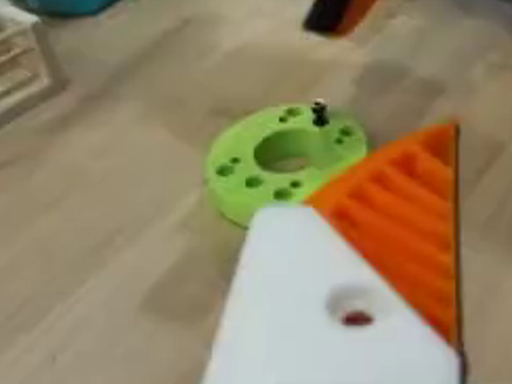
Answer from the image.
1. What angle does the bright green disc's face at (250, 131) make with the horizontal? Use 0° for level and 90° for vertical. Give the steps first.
Normal (right, down, forward): (-0.17, -0.73, -0.66)
Up: (-0.17, -0.73, -0.67)
Result: 0 degrees
